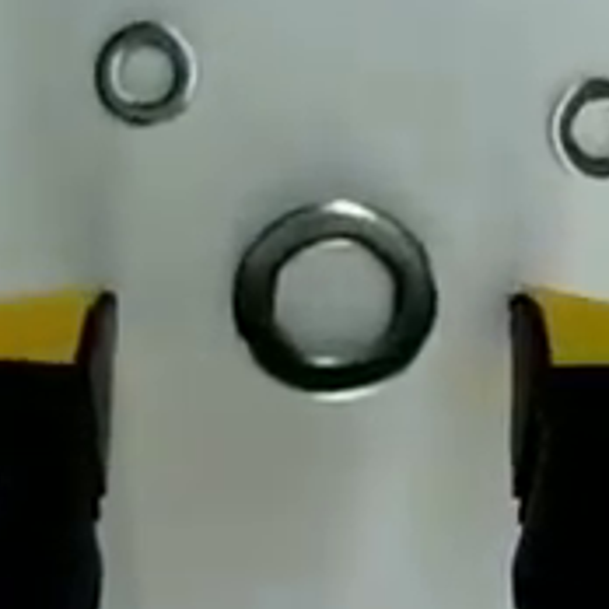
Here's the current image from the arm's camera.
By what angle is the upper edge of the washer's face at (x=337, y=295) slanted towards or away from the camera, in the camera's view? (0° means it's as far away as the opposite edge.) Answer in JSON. {"direction": "towards", "degrees": 7}
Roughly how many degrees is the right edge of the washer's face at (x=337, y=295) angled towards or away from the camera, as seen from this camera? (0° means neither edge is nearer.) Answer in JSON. {"direction": "away", "degrees": 3}
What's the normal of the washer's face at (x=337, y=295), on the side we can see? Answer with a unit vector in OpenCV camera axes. x=0.00, y=0.14, z=-0.99
